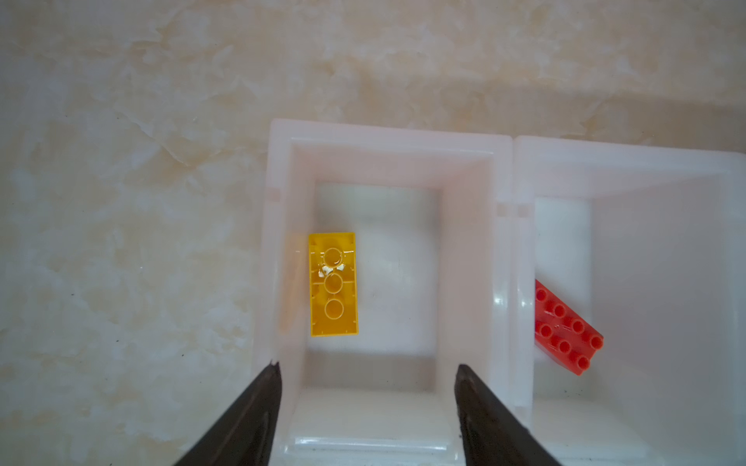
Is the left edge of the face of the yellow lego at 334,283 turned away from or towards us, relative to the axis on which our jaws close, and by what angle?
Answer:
Towards us by 4 degrees.
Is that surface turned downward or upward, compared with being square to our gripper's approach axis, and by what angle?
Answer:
Upward by 31 degrees.
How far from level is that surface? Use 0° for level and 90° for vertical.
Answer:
3 degrees.
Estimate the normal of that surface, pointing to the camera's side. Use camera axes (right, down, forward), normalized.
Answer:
[0.09, -0.05, -0.99]
